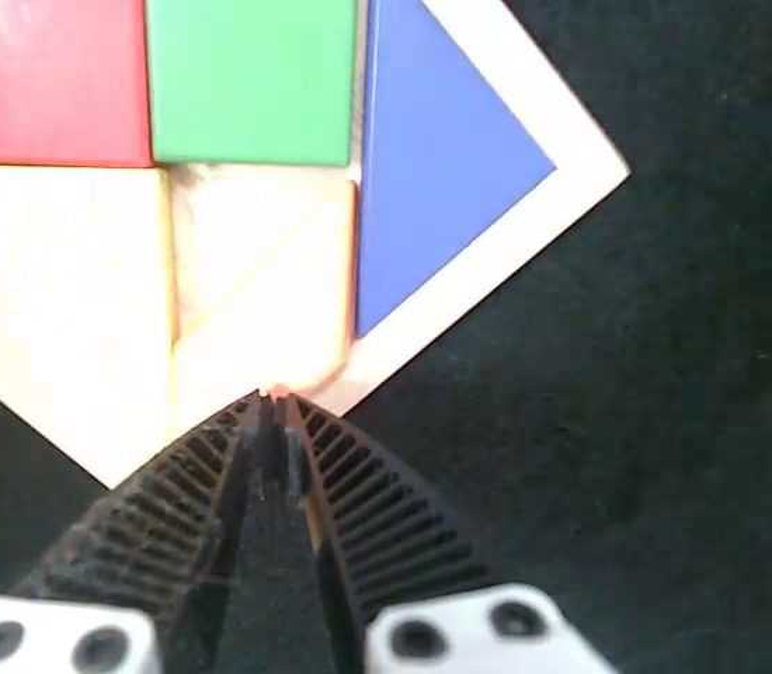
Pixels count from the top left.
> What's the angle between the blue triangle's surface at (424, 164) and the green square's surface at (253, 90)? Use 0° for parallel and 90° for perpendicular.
0°.
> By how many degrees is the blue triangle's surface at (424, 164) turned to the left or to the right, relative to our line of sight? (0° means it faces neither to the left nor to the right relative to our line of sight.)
10° right.
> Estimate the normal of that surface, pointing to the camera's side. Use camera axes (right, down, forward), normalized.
x=0.11, y=0.33, z=-0.94
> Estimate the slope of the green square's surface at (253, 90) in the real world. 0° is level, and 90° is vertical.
2°.
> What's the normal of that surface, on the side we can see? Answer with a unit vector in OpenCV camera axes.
x=0.10, y=0.34, z=-0.94
